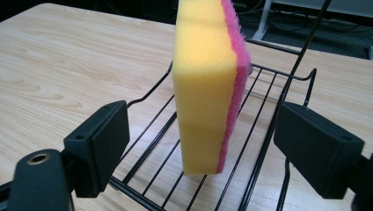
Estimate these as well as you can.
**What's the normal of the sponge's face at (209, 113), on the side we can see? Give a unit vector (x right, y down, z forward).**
x=-0.07, y=0.76, z=-0.65

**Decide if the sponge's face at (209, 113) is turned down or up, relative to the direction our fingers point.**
down

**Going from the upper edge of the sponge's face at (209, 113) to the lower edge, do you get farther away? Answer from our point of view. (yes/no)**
yes

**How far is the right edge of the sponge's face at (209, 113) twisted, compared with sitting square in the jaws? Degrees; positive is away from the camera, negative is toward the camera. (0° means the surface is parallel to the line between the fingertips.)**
-4

